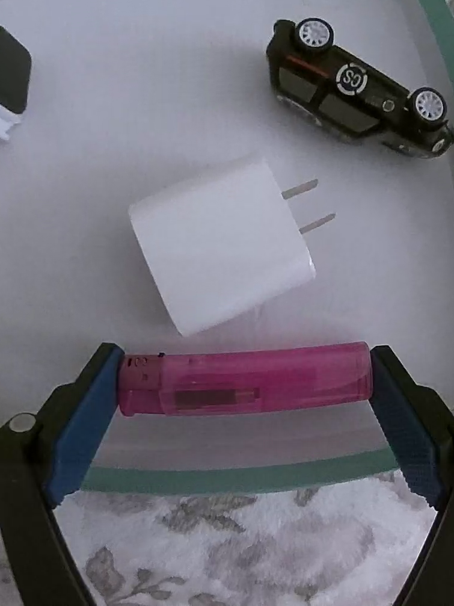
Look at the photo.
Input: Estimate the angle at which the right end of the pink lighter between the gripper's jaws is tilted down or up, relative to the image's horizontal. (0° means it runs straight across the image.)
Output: Up by 3 degrees.
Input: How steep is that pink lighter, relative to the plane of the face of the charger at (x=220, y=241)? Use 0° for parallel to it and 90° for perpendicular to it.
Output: 2 degrees.
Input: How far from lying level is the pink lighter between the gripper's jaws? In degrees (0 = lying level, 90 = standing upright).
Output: 1 degree.
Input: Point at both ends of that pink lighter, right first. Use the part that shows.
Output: (x=371, y=370) and (x=118, y=386)
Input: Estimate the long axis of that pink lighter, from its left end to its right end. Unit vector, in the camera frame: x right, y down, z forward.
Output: x=1.00, y=-0.05, z=-0.02
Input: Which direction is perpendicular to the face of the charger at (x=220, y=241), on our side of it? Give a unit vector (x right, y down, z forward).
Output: x=0.01, y=0.03, z=-1.00
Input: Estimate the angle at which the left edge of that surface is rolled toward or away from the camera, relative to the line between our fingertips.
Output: Toward the camera by 3 degrees.
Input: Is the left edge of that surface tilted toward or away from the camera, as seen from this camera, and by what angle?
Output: 0 degrees.
